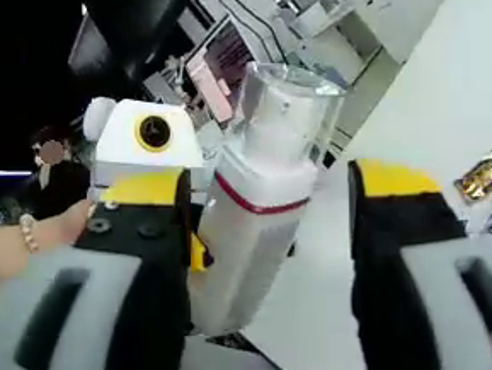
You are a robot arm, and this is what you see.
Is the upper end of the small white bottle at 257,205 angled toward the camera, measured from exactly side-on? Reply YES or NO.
YES
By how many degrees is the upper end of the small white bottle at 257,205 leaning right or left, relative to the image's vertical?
Right by 16°
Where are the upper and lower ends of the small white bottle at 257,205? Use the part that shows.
294,68 and 216,337
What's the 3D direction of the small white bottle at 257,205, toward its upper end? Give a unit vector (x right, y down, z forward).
x=0.23, y=-0.87, z=-0.43
